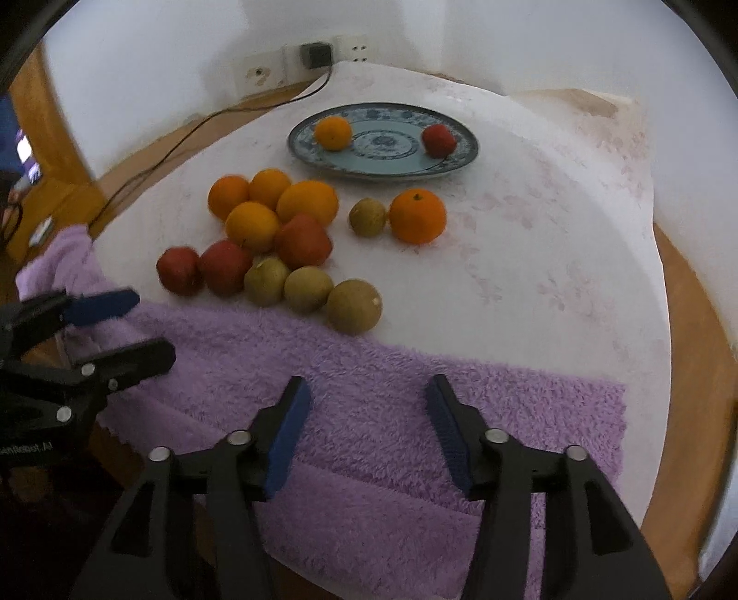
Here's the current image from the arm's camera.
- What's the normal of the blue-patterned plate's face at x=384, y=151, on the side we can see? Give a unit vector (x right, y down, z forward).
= (-0.03, -0.52, -0.85)
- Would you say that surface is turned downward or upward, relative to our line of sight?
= Up.
